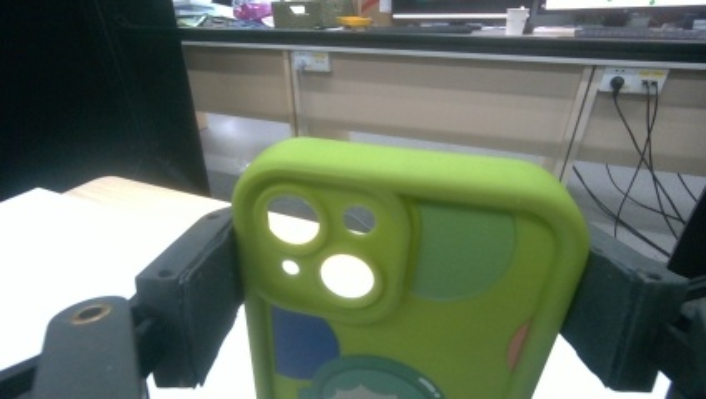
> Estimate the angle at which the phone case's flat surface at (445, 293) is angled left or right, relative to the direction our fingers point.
left by 10°
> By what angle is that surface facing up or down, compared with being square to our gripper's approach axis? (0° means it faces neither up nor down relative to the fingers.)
down by 4°
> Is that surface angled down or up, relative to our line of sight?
down
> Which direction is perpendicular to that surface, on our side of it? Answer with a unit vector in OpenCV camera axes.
(-0.16, 0.35, -0.92)
